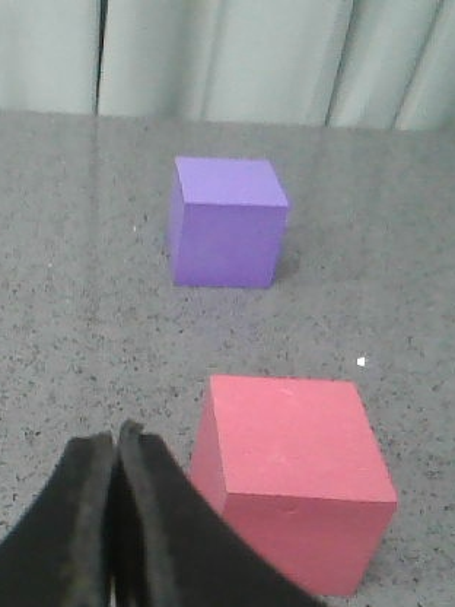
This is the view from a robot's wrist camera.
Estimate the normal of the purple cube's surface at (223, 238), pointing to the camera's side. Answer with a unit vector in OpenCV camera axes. (0.14, 0.61, -0.78)
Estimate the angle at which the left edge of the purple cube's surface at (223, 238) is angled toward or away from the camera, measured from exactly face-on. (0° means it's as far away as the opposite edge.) 9° toward.
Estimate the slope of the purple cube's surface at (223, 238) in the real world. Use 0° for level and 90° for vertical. 89°.
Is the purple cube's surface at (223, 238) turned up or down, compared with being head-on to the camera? Down.
